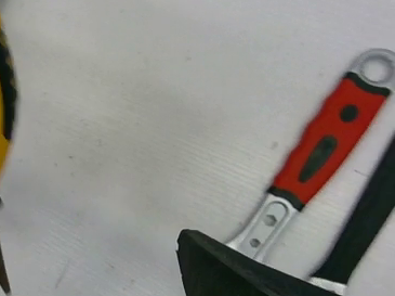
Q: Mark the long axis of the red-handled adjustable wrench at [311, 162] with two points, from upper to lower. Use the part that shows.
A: [388, 50] and [245, 257]
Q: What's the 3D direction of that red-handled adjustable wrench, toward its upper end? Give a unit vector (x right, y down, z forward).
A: [0.52, -0.85, 0.09]
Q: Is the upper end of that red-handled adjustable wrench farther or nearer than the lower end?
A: Farther.
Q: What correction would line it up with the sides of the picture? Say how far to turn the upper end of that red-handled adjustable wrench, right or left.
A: Turn it 35 deg left.
